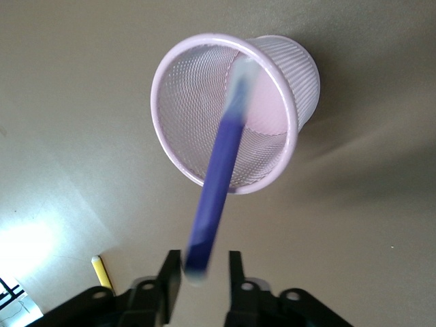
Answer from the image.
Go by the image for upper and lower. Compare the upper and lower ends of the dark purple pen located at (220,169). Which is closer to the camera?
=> the lower end
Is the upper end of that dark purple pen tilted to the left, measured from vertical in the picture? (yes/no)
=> no
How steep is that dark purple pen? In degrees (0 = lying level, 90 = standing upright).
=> 42 deg
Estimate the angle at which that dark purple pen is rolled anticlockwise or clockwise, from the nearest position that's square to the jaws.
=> clockwise by 16 deg
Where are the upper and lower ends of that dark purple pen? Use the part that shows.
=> (248,59) and (191,280)
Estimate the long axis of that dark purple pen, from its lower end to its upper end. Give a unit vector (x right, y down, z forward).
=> [0.25, -0.94, 0.21]
